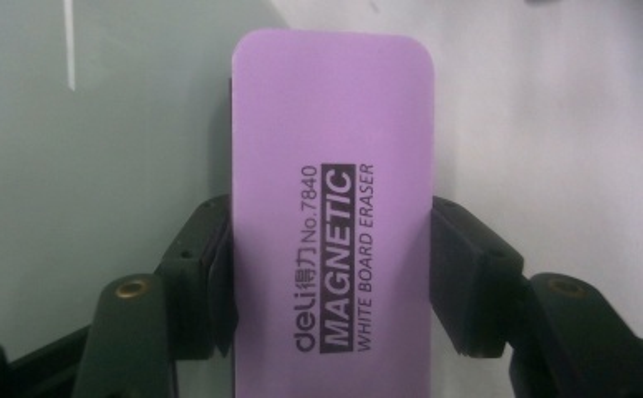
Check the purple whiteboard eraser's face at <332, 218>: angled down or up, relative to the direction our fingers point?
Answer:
up
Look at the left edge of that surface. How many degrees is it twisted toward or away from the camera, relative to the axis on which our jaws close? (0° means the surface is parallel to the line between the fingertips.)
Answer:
5 degrees toward
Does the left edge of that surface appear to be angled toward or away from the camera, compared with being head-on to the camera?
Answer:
toward
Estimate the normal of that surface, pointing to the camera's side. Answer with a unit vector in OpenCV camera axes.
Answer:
(0.17, -0.04, -0.98)
